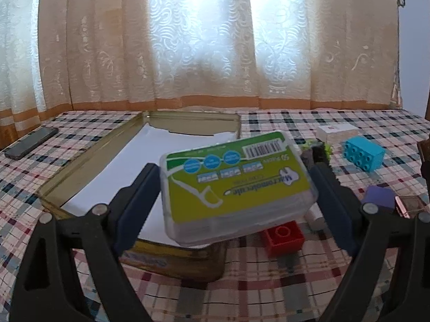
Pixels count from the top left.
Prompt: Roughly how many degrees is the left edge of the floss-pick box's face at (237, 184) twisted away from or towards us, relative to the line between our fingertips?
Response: 3 degrees away from us

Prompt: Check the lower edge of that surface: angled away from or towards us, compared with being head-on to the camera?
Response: Towards us

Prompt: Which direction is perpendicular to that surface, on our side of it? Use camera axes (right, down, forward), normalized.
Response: x=-0.10, y=-0.51, z=-0.85

